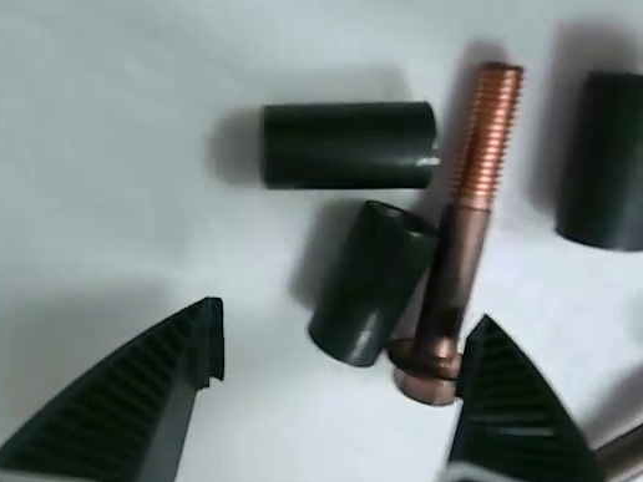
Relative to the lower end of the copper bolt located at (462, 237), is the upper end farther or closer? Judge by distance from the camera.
closer
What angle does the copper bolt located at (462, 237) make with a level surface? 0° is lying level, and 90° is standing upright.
1 degree
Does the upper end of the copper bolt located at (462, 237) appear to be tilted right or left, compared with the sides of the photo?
right
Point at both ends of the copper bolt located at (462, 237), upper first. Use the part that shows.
(508, 63) and (419, 401)
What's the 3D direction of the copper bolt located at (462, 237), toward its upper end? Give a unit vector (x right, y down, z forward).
x=0.17, y=-0.94, z=-0.29
